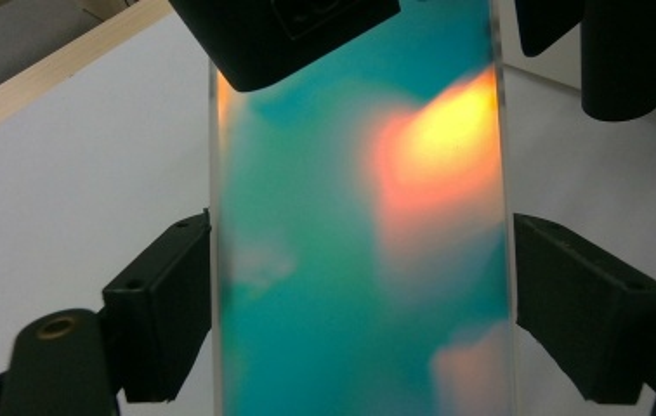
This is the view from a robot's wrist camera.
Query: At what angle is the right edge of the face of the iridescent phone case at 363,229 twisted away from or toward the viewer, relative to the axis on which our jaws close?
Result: away from the viewer by 3°
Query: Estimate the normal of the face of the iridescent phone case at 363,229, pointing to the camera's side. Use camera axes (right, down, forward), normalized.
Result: [0.04, -0.04, -1.00]
